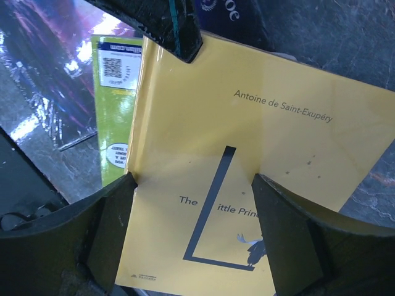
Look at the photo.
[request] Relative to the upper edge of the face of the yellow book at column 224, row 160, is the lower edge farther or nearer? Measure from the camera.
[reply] farther
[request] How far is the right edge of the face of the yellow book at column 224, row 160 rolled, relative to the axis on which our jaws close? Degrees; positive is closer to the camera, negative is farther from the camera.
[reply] 0
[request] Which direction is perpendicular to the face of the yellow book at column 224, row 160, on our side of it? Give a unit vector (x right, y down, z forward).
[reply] [0.02, 0.47, -0.88]
